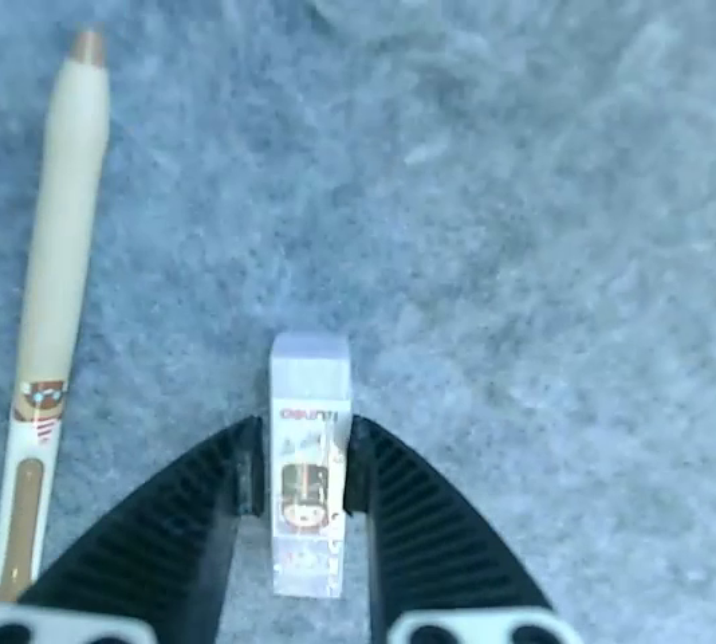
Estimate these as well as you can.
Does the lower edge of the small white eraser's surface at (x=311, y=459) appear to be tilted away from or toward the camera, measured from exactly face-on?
away
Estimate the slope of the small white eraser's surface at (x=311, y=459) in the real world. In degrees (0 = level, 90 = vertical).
4°
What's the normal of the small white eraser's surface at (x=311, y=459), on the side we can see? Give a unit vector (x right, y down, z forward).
x=0.11, y=0.31, z=-0.94
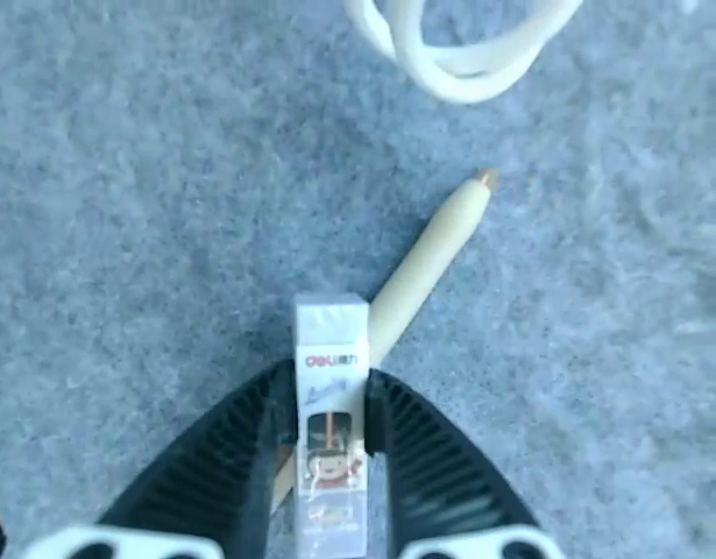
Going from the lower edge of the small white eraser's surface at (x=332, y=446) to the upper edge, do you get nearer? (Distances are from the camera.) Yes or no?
yes
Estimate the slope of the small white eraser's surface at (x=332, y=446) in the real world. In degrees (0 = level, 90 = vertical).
13°
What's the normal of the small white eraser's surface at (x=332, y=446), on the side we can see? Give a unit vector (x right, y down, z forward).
x=0.13, y=0.15, z=-0.98
